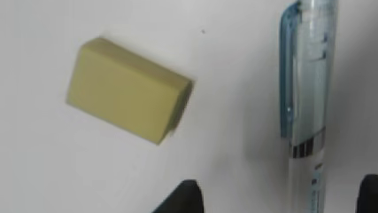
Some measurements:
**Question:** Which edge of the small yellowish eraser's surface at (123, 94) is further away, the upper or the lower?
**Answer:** lower

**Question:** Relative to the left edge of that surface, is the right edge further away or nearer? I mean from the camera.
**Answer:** nearer

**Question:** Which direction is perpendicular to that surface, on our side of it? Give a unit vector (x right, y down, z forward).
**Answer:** x=-0.32, y=0.34, z=-0.88

